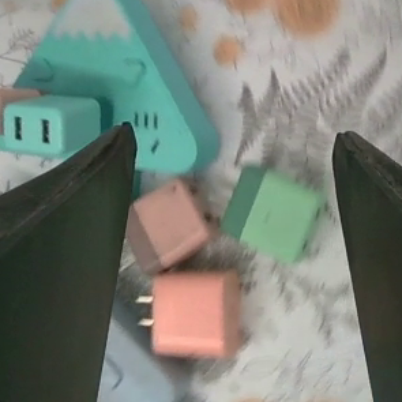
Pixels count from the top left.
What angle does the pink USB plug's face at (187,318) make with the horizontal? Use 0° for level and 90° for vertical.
0 degrees

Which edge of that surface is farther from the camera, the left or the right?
left

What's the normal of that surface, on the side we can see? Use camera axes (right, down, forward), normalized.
x=-0.39, y=-0.02, z=-0.92

